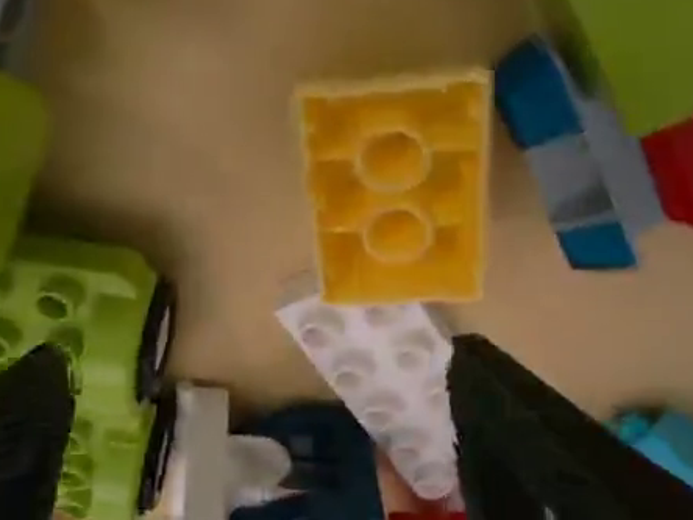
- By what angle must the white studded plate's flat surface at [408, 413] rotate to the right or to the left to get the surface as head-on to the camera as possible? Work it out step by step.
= Normal (right, down, forward): (-0.06, 0.62, -0.78)
Result: turn it 1° right
